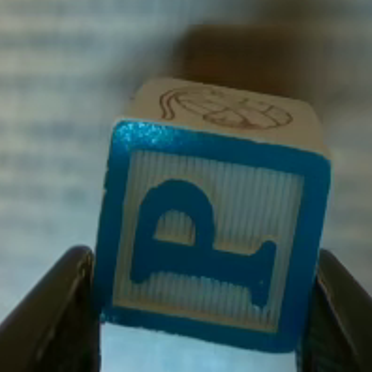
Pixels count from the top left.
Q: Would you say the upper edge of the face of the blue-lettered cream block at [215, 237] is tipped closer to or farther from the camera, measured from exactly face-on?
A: Closer.
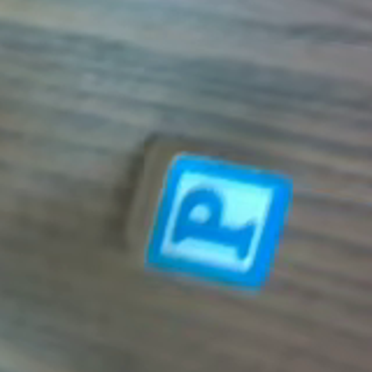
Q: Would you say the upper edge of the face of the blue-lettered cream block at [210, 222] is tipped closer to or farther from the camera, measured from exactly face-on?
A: Closer.
